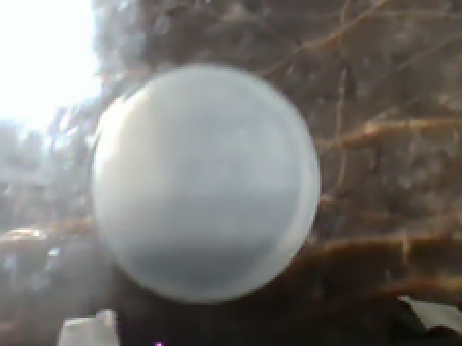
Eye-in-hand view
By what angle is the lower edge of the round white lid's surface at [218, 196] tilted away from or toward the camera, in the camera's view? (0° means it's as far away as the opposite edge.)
0°
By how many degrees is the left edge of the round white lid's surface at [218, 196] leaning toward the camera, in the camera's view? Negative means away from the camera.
8
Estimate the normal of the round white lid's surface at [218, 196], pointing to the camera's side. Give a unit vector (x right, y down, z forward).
(0.16, -0.02, -0.99)
